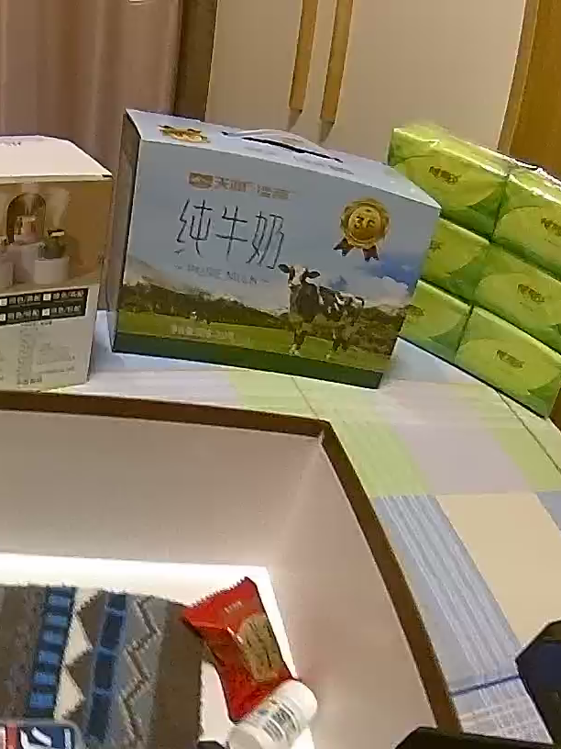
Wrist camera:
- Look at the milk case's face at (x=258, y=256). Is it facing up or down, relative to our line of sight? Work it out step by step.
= Normal (right, down, forward): x=0.26, y=0.52, z=-0.81
Result: Down
